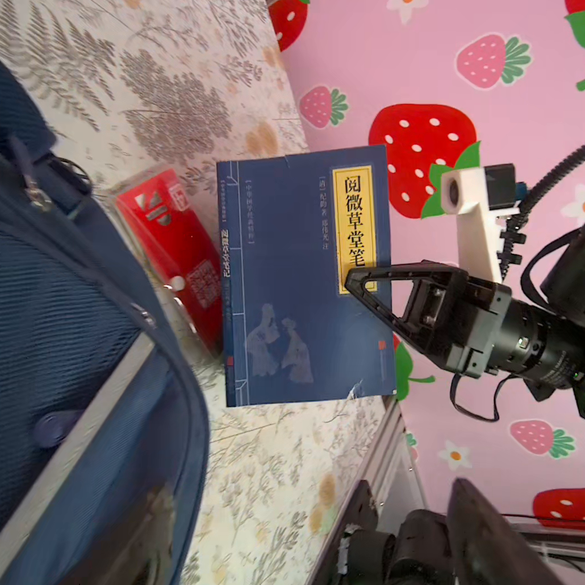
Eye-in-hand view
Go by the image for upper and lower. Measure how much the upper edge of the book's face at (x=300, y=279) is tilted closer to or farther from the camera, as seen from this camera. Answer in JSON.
{"direction": "closer", "degrees": 1}

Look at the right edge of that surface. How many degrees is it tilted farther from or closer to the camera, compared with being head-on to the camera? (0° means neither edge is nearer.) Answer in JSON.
{"direction": "closer", "degrees": 1}

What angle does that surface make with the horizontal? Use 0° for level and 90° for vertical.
59°.

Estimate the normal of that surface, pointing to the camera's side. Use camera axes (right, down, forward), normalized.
(-0.03, 0.05, -1.00)

